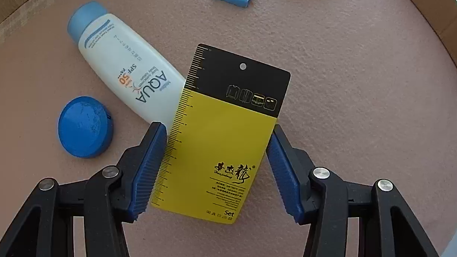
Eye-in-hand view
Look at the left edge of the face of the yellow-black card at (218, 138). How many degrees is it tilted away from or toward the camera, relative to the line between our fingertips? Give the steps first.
Normal (right, down, forward): x=-0.02, y=0.21, z=-0.98
Line between the fingertips: x=1.00, y=0.00, z=0.07
Result: Away from the camera by 5°
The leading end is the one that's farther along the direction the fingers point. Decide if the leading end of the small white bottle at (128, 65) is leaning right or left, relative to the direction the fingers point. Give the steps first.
Ends: upper (80, 7); lower (180, 120)
Axis, lower to upper (right, down, forward): x=-0.73, y=-0.68, z=0.02
Fingers: x=-0.06, y=-0.51, z=0.86
Result: Left
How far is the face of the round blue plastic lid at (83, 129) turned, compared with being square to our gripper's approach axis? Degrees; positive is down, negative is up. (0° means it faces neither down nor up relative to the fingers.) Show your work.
Normal (right, down, forward): x=0.04, y=-0.13, z=-0.99
Fingers: x=-0.06, y=-0.51, z=0.86
Result: -38
